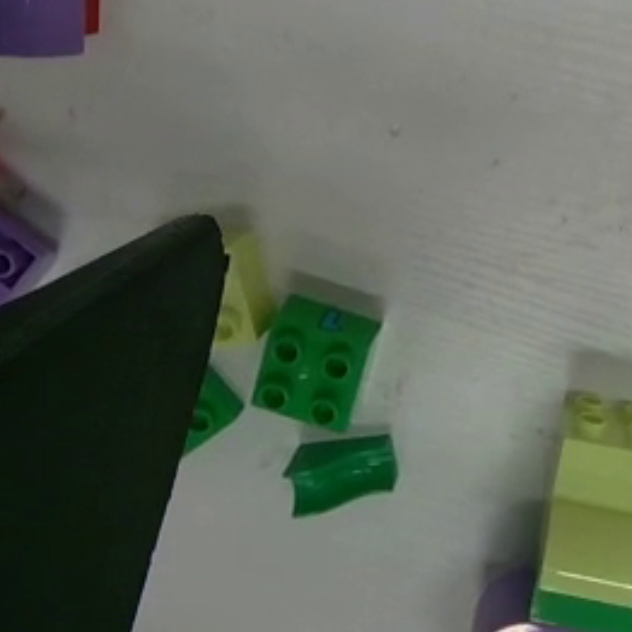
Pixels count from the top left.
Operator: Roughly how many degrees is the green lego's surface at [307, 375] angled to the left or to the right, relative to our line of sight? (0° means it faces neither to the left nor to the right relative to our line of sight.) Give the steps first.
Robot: Normal (right, down, forward): [-0.25, 0.33, -0.91]
Result: 16 degrees left
